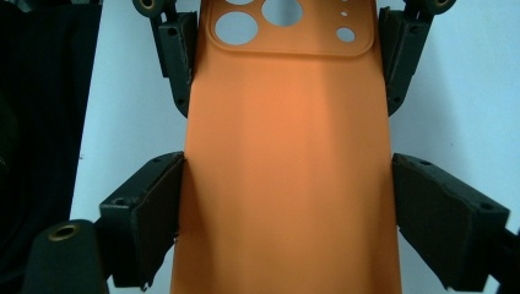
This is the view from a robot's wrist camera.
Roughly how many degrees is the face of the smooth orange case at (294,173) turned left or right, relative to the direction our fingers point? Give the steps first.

Normal (right, down, forward): [0.01, -0.21, -0.98]
Fingers: [0.00, -0.31, 0.95]
Result: 0 deg

